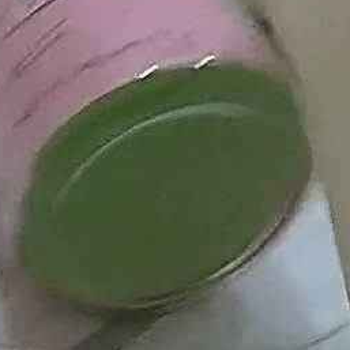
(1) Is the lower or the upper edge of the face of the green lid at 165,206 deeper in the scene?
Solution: The lower edge.
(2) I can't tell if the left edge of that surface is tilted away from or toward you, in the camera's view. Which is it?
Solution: Toward me.
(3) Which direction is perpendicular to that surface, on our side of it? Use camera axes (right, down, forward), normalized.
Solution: [0.36, 0.64, -0.68]
